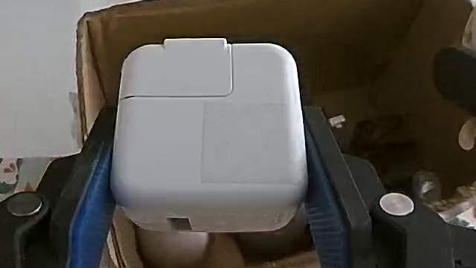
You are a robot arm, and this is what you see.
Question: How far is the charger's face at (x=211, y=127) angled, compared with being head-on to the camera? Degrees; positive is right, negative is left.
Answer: 2

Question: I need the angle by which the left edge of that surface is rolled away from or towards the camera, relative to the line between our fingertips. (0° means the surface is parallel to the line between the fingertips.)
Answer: 1° towards the camera

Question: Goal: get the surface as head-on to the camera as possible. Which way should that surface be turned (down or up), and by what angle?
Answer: turn it 17° down

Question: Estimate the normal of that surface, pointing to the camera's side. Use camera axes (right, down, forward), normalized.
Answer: (0.09, -0.27, -0.96)

